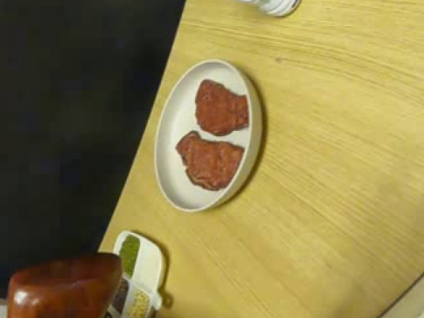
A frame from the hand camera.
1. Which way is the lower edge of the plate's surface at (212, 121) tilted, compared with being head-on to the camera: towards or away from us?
towards us
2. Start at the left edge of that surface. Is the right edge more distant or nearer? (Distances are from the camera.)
nearer
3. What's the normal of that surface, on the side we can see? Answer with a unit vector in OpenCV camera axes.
[-0.80, -0.13, -0.58]
